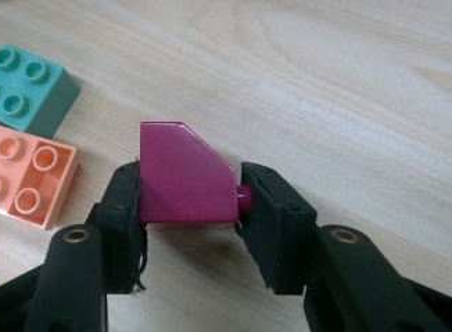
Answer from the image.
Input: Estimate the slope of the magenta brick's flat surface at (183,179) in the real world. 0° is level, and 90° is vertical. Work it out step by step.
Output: Normal (right, down, forward): x=0.14, y=-0.27, z=-0.95
Up: x=0.08, y=-0.26, z=-0.96
Result: 4 deg
